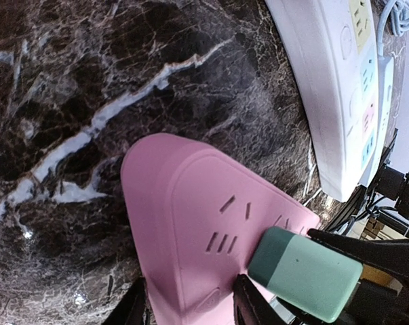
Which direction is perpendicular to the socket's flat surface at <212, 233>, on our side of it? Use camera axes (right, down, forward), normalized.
[0.64, 0.20, -0.74]
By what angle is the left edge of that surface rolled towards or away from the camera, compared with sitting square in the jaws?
towards by 36°
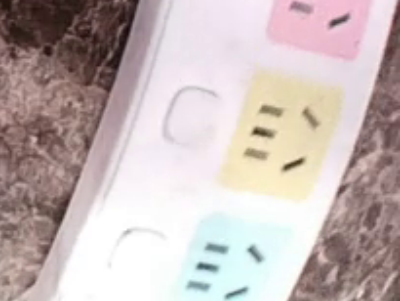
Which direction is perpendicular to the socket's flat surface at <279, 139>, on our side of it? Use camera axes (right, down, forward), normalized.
[0.33, 0.32, -0.89]
